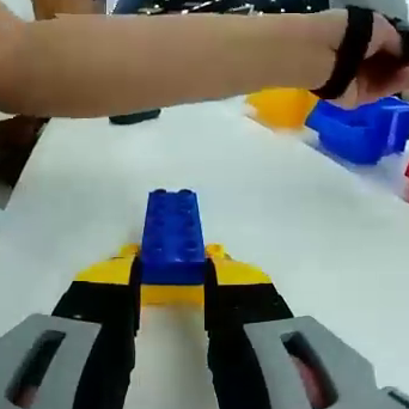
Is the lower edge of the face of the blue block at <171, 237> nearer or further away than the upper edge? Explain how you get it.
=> Normal (right, down, forward): [0.07, -0.81, -0.58]
Result: nearer
